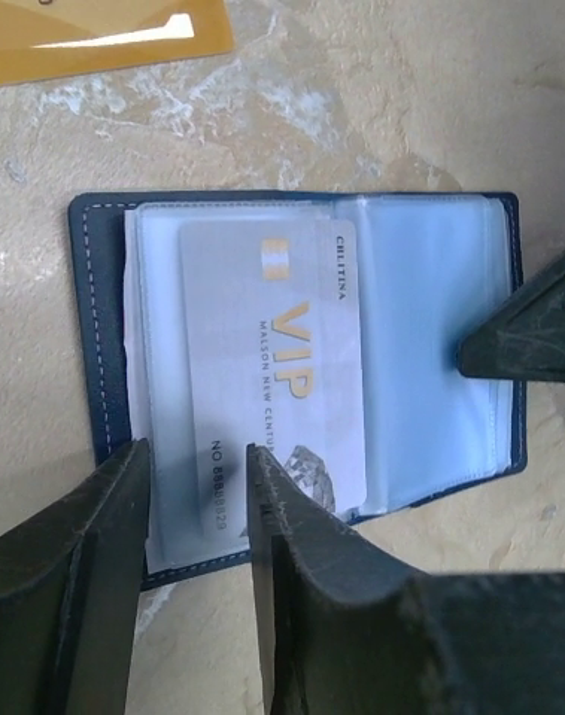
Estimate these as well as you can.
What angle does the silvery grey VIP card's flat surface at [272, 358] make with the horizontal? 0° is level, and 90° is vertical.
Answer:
1 degree
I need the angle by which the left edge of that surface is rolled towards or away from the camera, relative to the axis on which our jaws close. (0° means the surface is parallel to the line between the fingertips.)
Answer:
25 degrees towards
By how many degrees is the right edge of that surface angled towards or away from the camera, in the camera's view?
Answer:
30 degrees away
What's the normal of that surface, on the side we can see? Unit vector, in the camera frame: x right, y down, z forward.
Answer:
[0.52, 0.06, -0.85]
